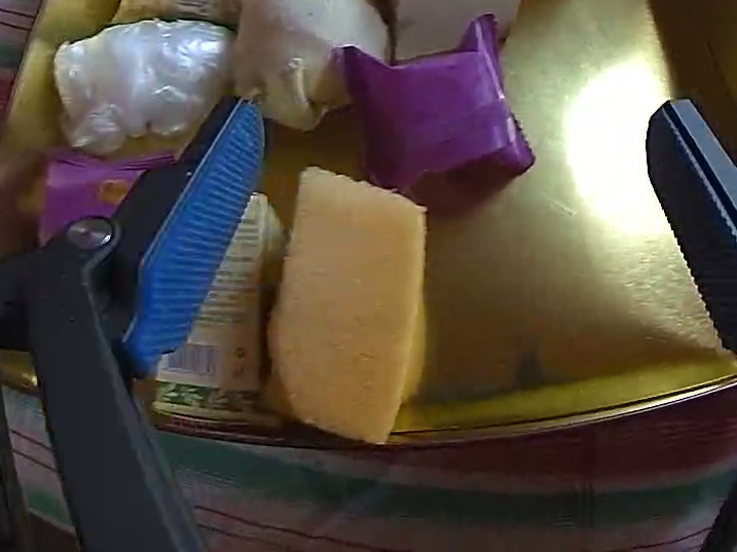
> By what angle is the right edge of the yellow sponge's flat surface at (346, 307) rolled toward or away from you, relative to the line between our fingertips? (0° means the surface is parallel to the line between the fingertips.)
4 degrees away
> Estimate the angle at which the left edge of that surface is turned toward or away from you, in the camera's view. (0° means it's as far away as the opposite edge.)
4 degrees away
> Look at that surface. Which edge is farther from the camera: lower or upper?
Upper
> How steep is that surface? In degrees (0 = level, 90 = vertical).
2 degrees
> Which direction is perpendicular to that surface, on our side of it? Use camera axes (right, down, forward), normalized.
(-0.04, -0.24, -0.97)
